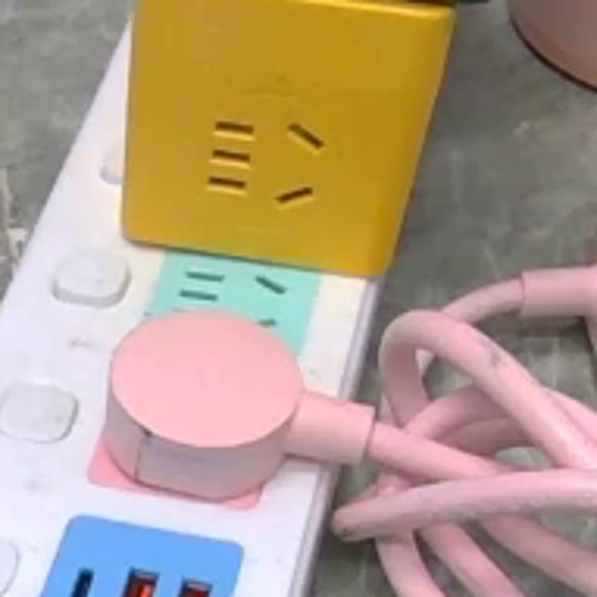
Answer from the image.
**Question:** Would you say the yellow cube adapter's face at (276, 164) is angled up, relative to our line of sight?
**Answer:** No

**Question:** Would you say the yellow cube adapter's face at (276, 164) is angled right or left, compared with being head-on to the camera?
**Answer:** Left

